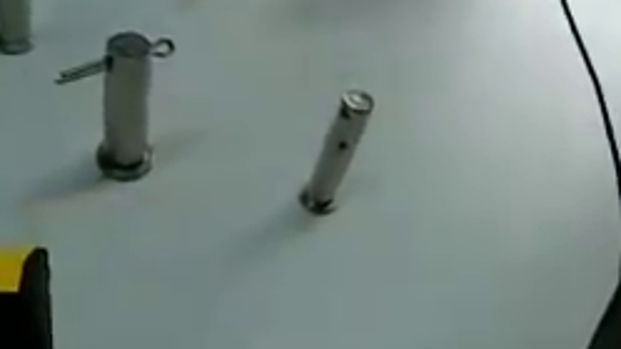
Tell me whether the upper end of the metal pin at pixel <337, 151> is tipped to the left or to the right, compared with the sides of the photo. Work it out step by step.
Ends: upper <362, 91>; lower <312, 211>
Result: To the right
